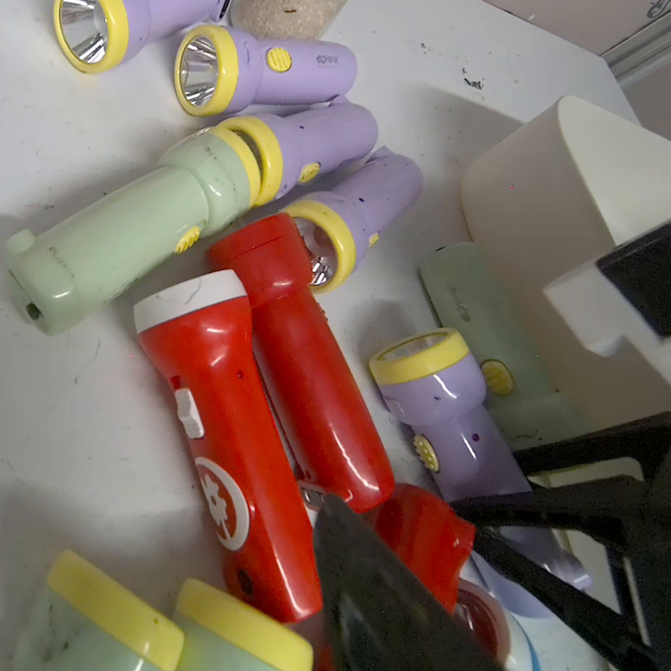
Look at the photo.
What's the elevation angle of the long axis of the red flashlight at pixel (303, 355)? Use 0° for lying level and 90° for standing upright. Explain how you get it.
Ends: upper (258, 221); lower (357, 513)
Axis, lower to upper (right, down, forward): [-0.31, -0.94, -0.12]
Up: [0.69, -0.27, -0.67]
Result: 7°

